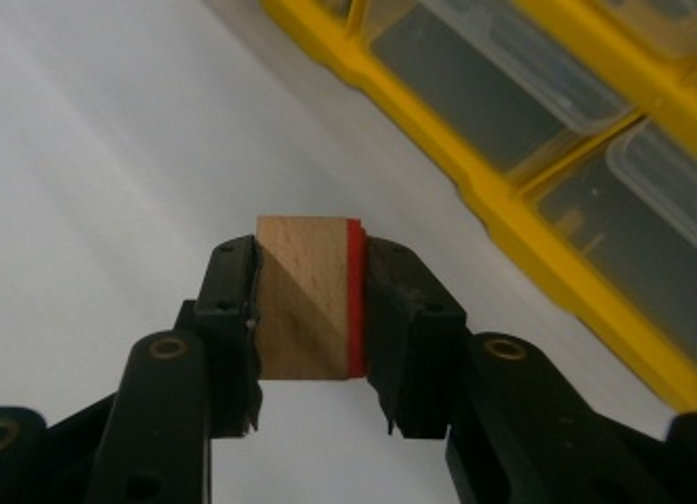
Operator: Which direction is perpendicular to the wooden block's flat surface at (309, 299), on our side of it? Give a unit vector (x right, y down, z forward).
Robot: (0.06, -0.13, -0.99)
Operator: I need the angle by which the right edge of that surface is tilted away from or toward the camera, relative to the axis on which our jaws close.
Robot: toward by 7 deg
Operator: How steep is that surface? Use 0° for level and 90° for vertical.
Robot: 9 deg
